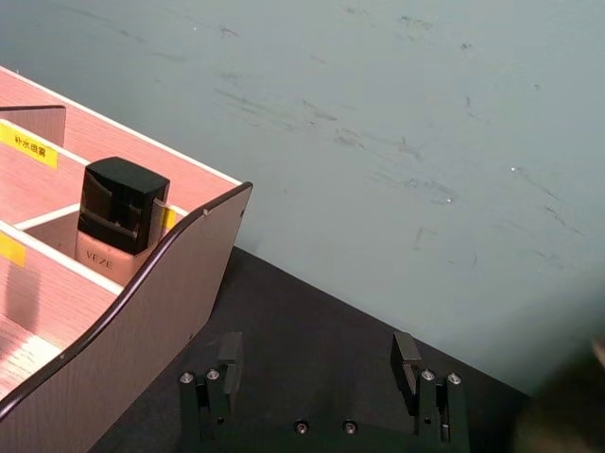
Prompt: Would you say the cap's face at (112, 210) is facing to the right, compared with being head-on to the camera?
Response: No.

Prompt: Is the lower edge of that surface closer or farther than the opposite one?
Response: Farther.

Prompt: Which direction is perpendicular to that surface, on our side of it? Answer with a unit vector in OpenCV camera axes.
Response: (-0.17, 0.39, -0.91)

